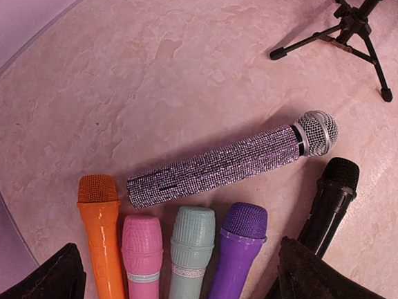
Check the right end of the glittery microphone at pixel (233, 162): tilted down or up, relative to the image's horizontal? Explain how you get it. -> Ends: right (337, 126); left (128, 193)
Result: Up
